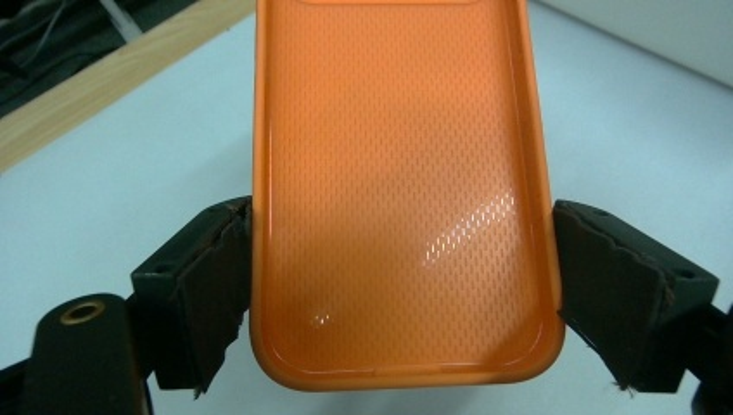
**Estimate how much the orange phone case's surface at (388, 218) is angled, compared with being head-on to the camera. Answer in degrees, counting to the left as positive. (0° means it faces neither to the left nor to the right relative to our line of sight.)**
-4

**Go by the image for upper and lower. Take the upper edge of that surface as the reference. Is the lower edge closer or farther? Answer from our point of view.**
closer

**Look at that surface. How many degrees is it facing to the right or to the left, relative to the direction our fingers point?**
to the right by 1 degree

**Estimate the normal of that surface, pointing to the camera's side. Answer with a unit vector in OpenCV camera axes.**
[0.01, -0.17, -0.98]

